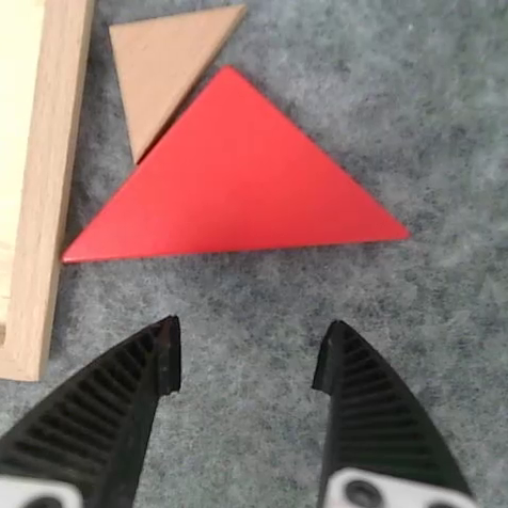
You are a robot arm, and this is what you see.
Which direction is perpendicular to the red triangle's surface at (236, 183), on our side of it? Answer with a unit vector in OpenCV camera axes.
[0.12, 0.13, -0.98]
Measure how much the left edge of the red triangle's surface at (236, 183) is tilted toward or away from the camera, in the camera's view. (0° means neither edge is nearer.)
5° toward
